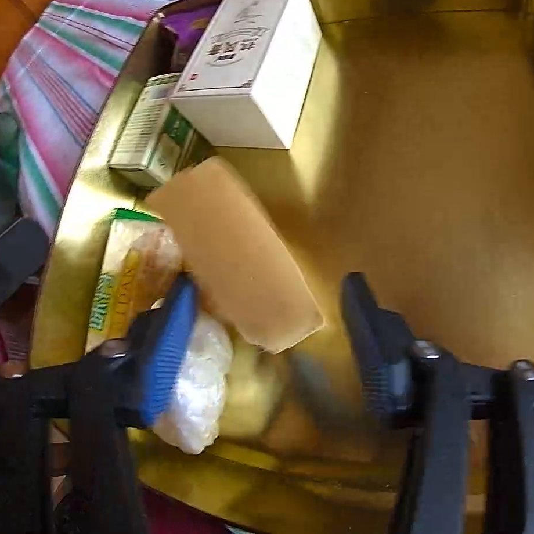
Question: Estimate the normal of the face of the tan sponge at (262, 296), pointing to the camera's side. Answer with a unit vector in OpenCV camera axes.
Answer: x=-0.08, y=0.11, z=-0.99

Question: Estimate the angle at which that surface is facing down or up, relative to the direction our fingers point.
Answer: Up by 21 degrees.

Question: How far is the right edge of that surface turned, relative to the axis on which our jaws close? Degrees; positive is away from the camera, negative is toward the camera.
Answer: -5

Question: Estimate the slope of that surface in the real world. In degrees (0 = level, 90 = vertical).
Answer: 26 degrees.

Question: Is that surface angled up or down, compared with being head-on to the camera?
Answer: Down.

